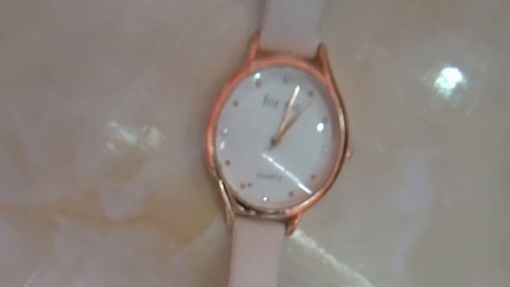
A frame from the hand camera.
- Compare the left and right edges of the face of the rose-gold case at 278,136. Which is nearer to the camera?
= Left.
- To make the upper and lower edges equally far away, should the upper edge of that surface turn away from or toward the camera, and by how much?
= Turn it toward the camera by 5°.
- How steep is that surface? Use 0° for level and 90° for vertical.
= 4°.
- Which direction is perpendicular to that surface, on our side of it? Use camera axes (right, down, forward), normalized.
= x=0.11, y=-0.08, z=-0.99
